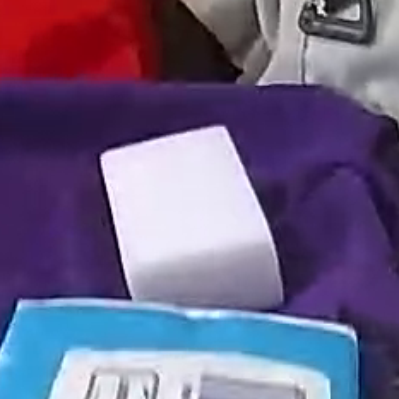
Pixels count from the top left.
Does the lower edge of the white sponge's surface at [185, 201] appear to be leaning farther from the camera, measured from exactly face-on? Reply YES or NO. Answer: NO
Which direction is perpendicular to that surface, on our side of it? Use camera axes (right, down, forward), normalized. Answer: [-0.17, -0.83, -0.53]
